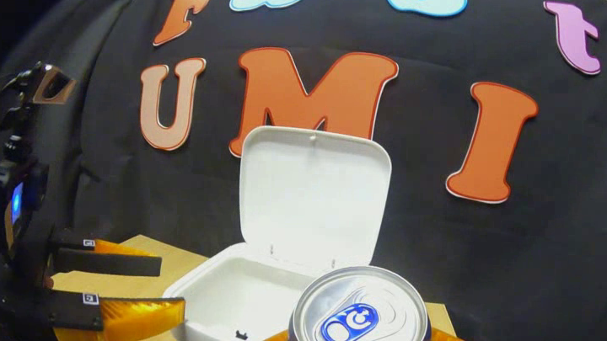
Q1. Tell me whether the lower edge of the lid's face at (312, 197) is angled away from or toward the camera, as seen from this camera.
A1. Away

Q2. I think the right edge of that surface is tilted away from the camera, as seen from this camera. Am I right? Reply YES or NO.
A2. NO

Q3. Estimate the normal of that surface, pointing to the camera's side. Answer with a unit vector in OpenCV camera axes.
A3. [-0.32, 0.14, -0.94]

